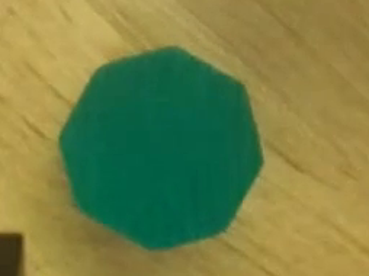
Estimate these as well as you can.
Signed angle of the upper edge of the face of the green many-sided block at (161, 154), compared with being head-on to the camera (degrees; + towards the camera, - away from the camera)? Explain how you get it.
Normal (right, down, forward): (0.09, 0.04, -1.00)
Result: 3

